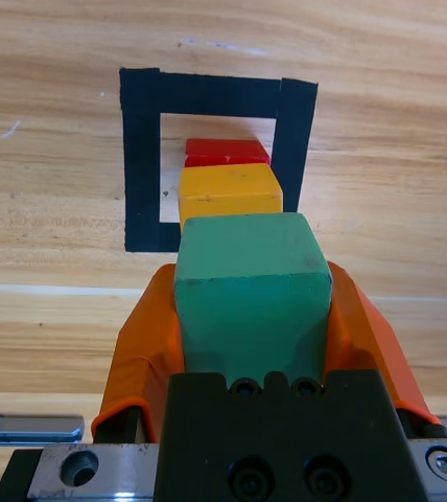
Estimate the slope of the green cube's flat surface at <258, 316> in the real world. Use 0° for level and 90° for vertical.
7°

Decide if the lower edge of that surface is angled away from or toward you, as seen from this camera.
Away

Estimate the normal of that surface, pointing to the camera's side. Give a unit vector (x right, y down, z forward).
(-0.04, 0.49, -0.87)

